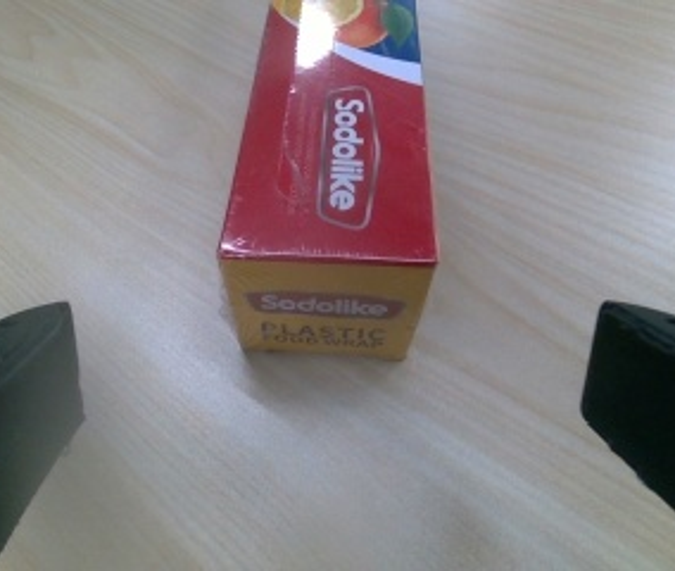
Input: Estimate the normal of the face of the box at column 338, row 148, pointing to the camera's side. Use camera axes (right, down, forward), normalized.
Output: [0.04, -0.52, -0.85]
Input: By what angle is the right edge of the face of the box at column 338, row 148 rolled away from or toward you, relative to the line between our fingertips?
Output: 3 deg toward me.
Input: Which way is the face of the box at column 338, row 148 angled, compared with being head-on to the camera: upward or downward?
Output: Upward.
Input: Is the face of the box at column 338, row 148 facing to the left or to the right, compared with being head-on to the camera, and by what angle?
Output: 3 deg to the right.
